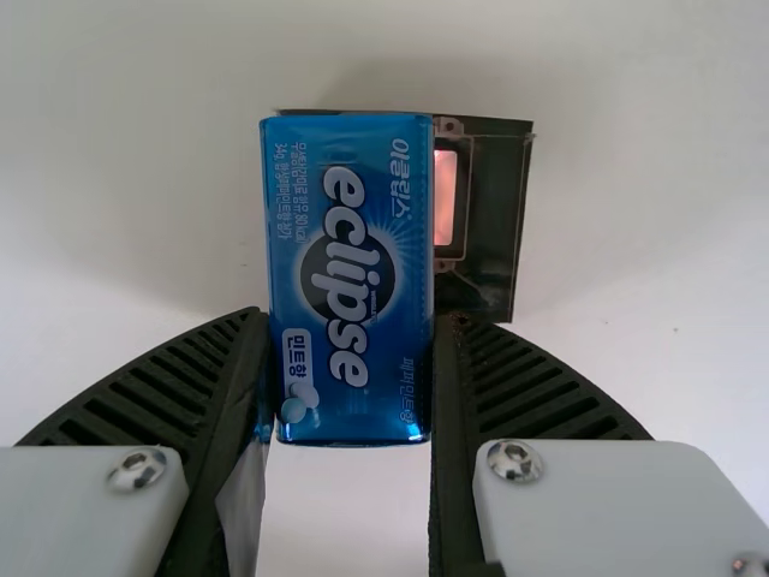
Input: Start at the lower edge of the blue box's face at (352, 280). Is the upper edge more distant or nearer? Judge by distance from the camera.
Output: Nearer
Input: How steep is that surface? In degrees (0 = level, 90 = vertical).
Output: 6°
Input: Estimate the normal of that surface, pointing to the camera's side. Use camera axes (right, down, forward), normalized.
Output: (-0.01, 0.18, -0.98)
